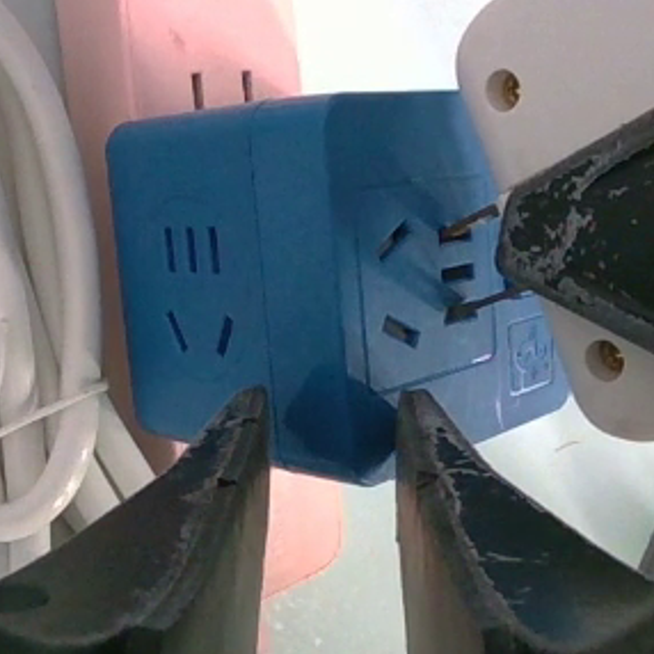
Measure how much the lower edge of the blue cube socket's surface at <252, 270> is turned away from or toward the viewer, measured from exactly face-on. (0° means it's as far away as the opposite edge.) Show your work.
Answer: Normal (right, down, forward): (-0.69, 0.17, -0.71)
Result: 11 degrees away from the viewer
